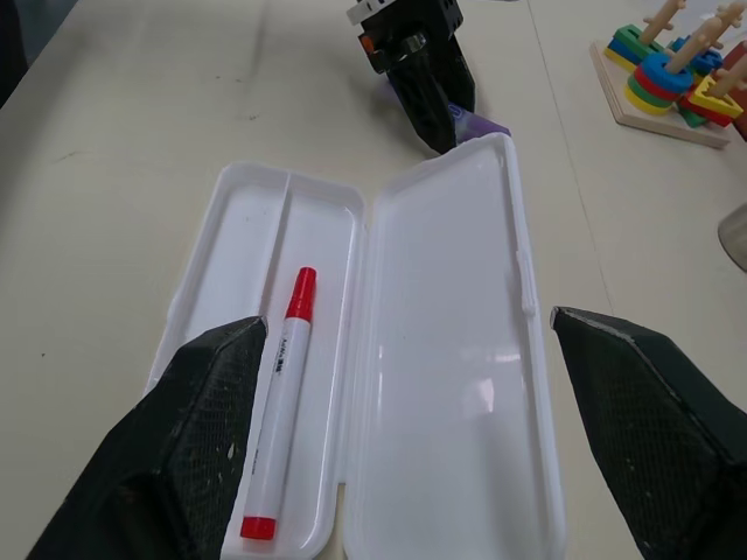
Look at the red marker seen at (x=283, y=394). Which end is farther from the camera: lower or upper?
upper

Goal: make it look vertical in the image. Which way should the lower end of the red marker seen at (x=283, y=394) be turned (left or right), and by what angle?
turn it right by 10 deg

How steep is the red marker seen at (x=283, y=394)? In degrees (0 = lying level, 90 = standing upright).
5 deg

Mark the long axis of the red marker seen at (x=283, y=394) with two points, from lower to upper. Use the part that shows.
(x=257, y=539) and (x=307, y=267)

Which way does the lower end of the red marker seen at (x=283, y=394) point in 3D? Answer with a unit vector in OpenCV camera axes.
(-0.09, 0.87, -0.48)

